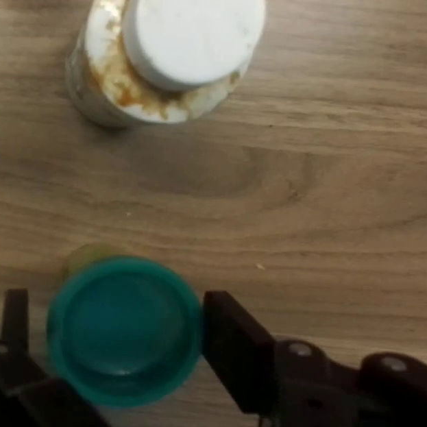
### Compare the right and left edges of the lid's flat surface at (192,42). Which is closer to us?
The left edge

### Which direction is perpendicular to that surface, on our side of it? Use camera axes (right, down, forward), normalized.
x=0.34, y=0.17, z=-0.93

